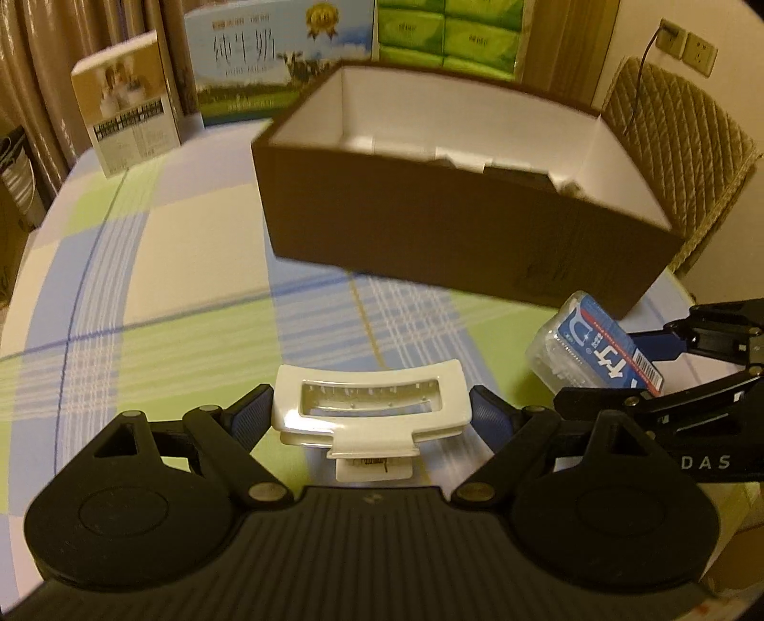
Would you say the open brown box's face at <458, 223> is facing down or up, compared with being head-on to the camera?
down
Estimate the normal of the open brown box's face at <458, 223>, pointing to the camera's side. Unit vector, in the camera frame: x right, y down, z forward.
(-0.18, 0.80, -0.57)
